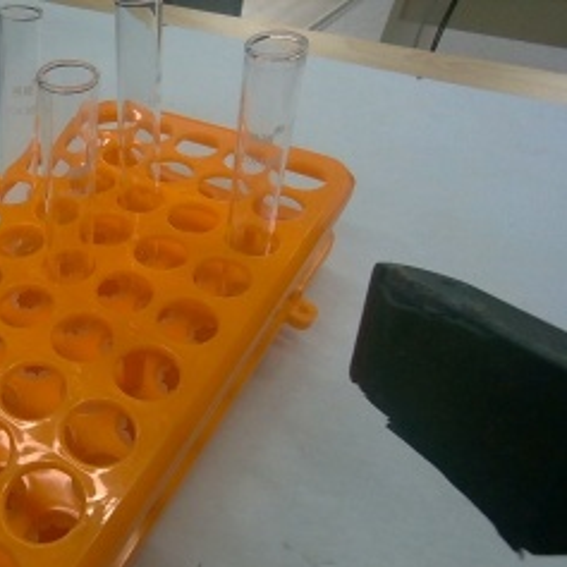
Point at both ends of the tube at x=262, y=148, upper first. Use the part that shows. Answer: x=277, y=31 and x=248, y=254
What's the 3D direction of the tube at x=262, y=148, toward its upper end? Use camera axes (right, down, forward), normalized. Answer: [0.13, -0.66, -0.74]
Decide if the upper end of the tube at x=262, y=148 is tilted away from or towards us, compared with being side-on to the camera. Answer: Towards
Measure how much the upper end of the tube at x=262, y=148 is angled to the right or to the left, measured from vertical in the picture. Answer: Right by 8 degrees
